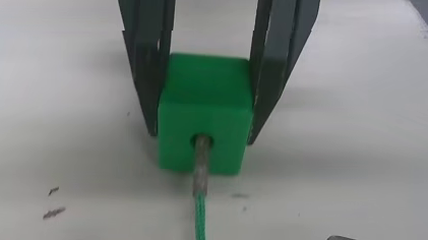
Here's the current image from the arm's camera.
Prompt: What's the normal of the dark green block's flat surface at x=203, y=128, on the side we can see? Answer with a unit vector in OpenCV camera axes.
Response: [-0.05, 0.62, -0.78]

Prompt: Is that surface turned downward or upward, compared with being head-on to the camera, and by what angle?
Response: 40° downward.

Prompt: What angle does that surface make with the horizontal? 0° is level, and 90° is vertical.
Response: 89°.

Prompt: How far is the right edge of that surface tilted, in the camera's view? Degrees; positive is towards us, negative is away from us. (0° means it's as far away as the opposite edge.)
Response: 5

